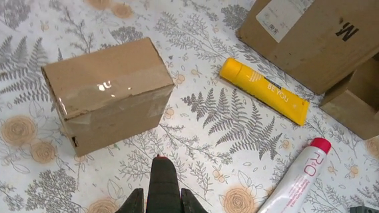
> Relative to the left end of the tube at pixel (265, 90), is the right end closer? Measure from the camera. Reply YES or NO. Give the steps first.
Ends: right (309, 117); left (223, 64)
Axis, left to right (right, down, forward): x=0.86, y=0.48, z=0.16
Result: NO
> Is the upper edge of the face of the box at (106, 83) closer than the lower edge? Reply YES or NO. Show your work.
Normal (right, down, forward): x=0.28, y=-0.49, z=-0.83
Result: NO
